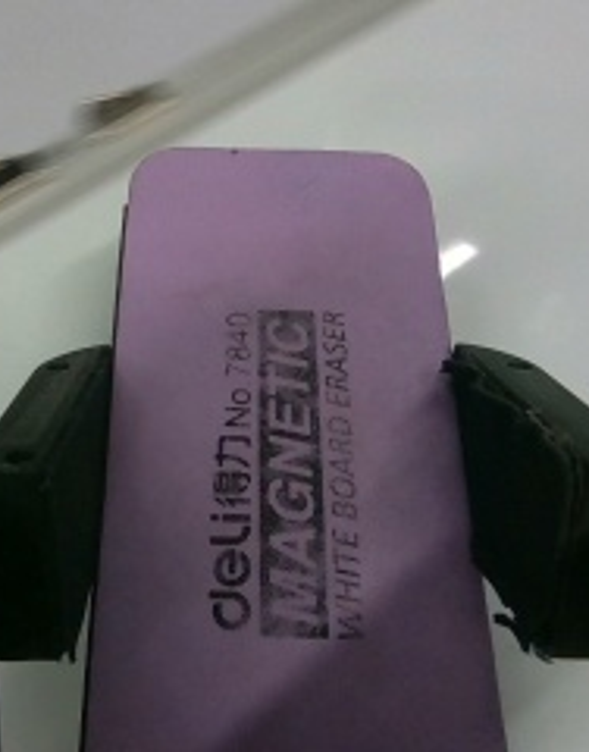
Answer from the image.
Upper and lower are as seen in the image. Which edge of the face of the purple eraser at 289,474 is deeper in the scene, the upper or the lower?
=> the upper edge
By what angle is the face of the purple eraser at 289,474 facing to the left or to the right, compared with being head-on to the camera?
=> 8 degrees to the right
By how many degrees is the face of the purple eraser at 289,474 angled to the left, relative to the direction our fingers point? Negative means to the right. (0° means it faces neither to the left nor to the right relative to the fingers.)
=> -2
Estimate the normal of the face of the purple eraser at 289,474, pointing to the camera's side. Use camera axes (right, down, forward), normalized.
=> x=0.13, y=-0.41, z=-0.90
